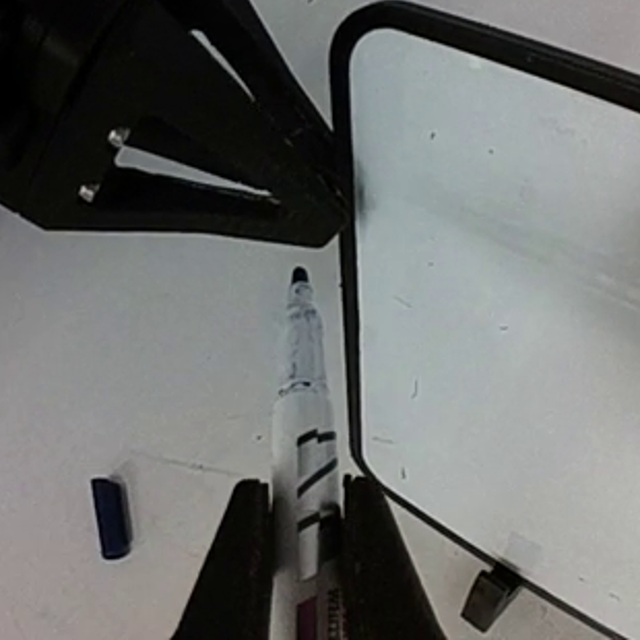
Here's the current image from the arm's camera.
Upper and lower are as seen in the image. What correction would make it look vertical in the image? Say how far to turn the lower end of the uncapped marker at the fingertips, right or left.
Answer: Turn it 1 degree left
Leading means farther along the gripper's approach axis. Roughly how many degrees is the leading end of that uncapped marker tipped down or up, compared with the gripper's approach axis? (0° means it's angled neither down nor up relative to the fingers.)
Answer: 1 degree up
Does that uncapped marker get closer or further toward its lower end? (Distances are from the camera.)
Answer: Closer
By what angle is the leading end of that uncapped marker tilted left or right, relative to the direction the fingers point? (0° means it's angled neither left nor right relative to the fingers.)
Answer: 1 degree left
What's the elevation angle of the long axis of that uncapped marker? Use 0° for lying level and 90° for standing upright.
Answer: 19 degrees
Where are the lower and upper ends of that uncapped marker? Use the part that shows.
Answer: (306, 639) and (303, 267)
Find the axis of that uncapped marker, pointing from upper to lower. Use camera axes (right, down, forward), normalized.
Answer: [0.02, 0.66, -0.75]
